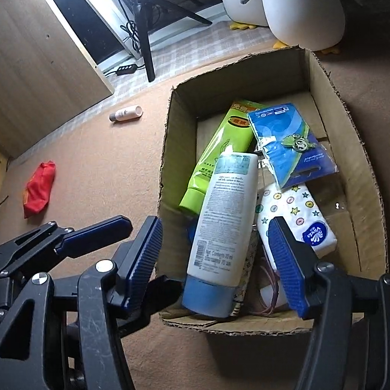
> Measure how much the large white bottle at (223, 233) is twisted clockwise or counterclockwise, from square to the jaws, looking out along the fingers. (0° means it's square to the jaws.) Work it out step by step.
Ends: upper (240, 151); lower (203, 314)
Axis, lower to upper (right, down, forward): [0.25, -0.95, 0.20]
Fingers: [0.08, -0.40, 0.92]
Result: CW by 16 degrees
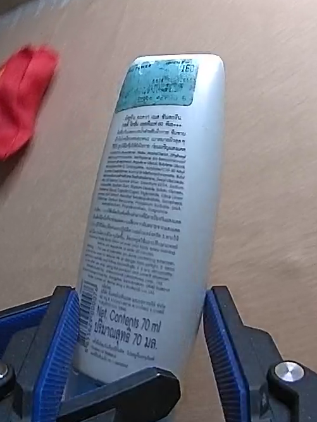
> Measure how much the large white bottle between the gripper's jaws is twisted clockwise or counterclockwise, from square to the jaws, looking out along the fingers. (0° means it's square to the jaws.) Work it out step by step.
Ends: upper (183, 49); lower (121, 402)
Axis, lower to upper (right, down, forward): [0.17, -0.98, 0.10]
Fingers: [-0.05, -0.29, 0.95]
Result: CW by 11 degrees
